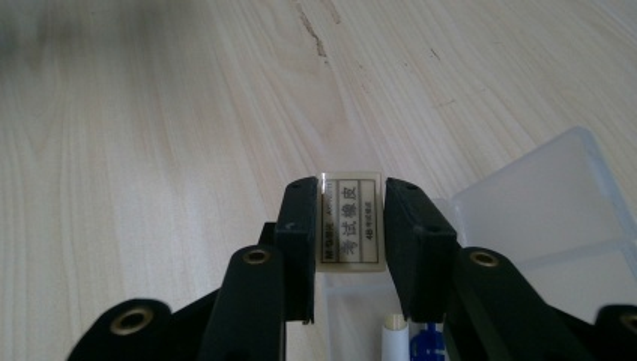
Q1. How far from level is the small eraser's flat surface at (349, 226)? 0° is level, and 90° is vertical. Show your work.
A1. Normal (right, down, forward): [-0.03, -0.25, -0.97]
Up: [0.04, -0.42, -0.91]
Result: 11°

